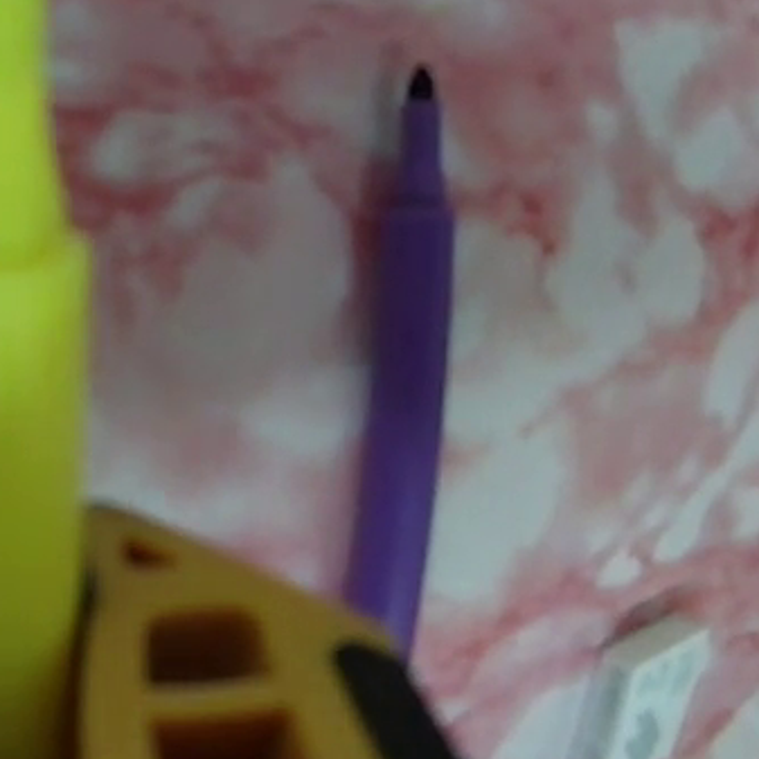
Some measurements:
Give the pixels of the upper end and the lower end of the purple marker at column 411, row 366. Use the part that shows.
column 419, row 68 and column 373, row 655

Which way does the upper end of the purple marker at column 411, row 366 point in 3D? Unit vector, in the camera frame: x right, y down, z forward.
(0.05, -0.99, -0.12)

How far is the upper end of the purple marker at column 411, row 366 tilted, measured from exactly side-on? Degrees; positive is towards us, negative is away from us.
7

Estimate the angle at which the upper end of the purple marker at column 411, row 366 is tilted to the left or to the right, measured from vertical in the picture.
right by 4 deg

